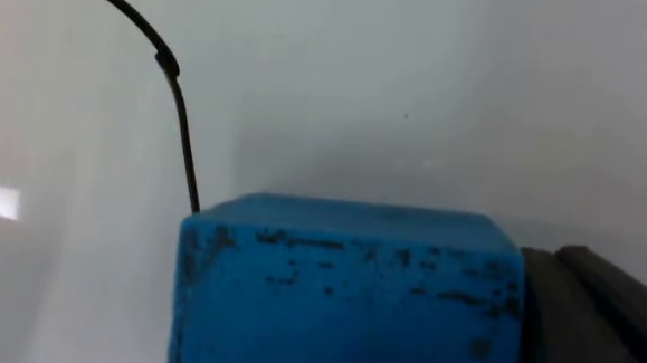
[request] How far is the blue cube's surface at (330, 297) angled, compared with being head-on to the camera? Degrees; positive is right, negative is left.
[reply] -8
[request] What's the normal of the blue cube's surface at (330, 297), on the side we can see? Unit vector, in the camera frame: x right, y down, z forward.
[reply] [-0.15, -0.02, -0.99]
